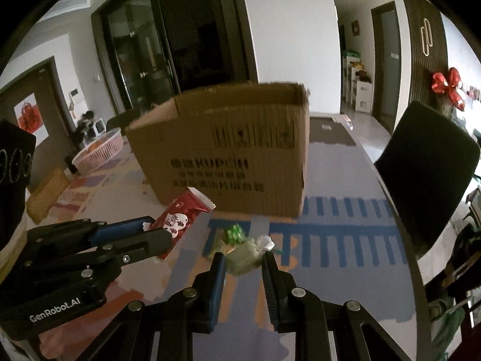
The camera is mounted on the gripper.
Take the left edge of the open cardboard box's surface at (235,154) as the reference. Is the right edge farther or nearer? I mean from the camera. nearer
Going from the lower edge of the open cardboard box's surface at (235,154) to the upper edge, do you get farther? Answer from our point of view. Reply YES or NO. NO
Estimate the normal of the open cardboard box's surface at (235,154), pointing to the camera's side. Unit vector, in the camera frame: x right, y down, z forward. x=-0.26, y=0.64, z=-0.72
